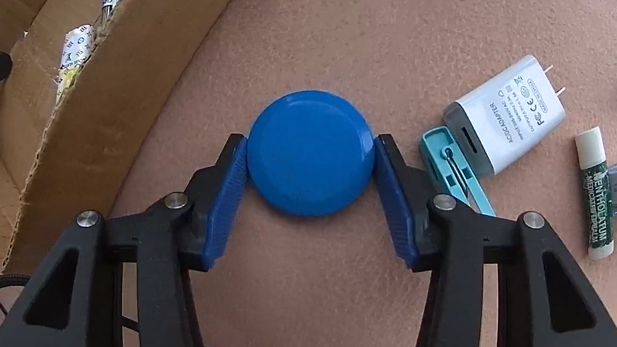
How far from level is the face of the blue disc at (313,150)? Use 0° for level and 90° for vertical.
5°

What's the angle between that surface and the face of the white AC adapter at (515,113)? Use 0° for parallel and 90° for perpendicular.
4°

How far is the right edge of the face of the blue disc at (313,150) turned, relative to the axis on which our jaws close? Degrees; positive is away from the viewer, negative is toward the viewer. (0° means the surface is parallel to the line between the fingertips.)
-5

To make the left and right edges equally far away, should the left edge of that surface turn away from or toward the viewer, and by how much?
Turn it 4° toward the viewer

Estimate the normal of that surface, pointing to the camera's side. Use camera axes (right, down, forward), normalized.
[-0.08, 0.04, -1.00]

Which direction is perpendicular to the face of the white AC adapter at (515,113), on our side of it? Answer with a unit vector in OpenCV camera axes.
[-0.09, -0.04, -1.00]

